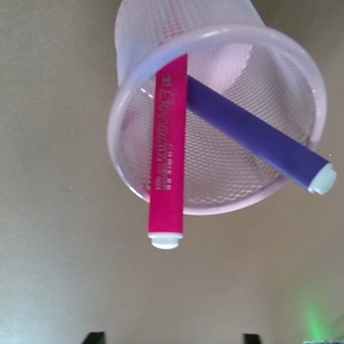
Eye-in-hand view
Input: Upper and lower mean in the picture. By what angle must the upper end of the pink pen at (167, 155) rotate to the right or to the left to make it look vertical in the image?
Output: turn it left by 2 degrees
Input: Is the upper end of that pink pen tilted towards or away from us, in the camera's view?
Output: away
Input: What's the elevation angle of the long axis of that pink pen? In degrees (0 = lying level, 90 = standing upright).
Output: 54 degrees
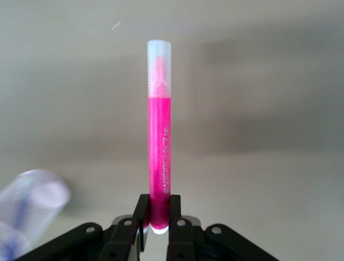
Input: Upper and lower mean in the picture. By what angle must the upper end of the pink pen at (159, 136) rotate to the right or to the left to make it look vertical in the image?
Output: 0 degrees
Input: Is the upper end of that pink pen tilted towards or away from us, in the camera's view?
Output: towards
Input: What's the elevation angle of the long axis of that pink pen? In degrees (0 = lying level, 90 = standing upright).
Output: 20 degrees
